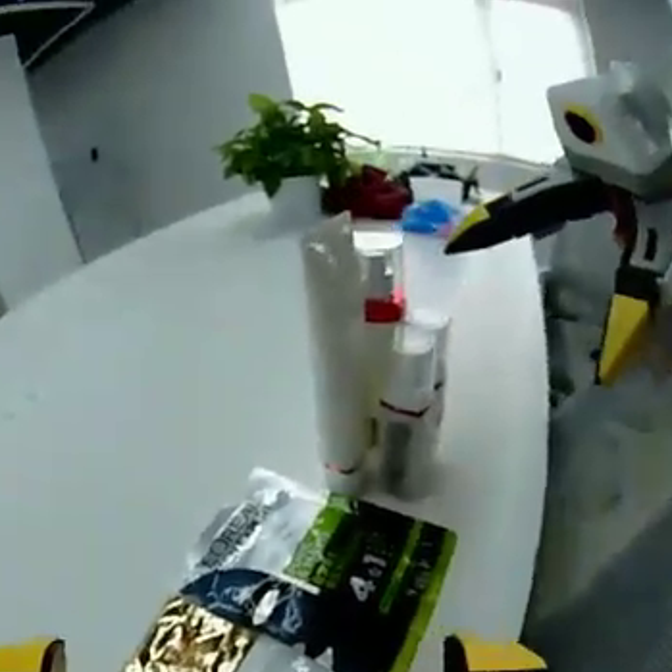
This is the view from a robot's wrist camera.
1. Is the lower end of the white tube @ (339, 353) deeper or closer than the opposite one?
deeper
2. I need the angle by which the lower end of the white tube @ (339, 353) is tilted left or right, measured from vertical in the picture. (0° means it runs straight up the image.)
3 deg right
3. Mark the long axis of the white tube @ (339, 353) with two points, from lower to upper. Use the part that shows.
(342, 493) and (327, 215)
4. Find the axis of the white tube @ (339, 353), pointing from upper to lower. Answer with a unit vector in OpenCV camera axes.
x=0.05, y=0.90, z=0.43
